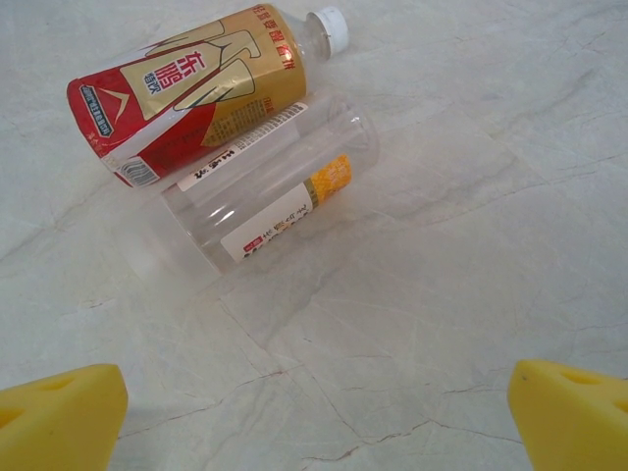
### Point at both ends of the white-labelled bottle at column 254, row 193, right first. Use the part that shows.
column 365, row 114 and column 139, row 276

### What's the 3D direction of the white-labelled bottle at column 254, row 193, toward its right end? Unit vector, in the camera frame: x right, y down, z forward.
x=0.78, y=-0.59, z=0.19

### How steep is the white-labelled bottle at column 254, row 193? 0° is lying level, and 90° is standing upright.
1 degree

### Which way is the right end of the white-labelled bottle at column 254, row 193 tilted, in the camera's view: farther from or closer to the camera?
Farther

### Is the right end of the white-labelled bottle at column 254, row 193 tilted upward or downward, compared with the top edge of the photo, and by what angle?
Up by 35 degrees

